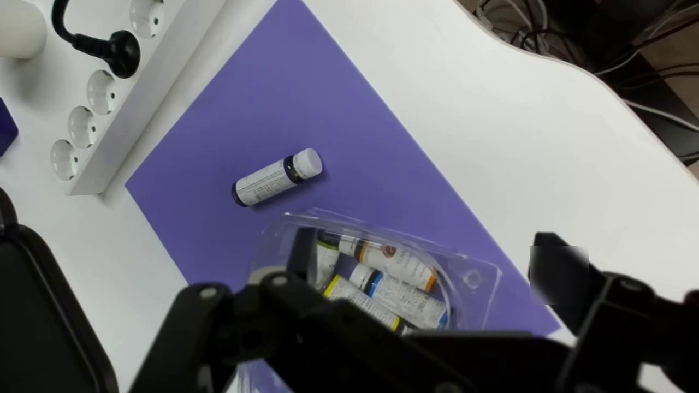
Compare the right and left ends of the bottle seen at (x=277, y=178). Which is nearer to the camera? The right end
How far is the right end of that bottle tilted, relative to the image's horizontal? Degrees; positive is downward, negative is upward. -26
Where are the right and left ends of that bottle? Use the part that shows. (x=319, y=157) and (x=233, y=199)
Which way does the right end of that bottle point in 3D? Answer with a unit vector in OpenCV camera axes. [0.86, -0.37, -0.35]
